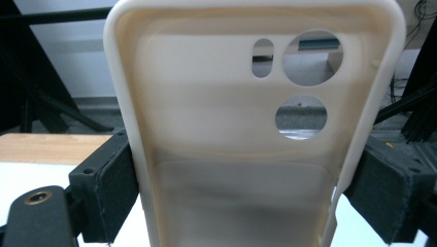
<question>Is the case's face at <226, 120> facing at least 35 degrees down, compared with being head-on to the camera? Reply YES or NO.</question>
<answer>NO</answer>
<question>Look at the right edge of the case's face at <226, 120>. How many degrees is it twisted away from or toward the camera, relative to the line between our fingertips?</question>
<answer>toward by 2 degrees</answer>
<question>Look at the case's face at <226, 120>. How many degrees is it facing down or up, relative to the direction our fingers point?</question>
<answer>down by 8 degrees</answer>
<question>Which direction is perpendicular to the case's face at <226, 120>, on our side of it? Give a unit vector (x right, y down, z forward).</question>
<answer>(-0.03, 0.43, -0.90)</answer>
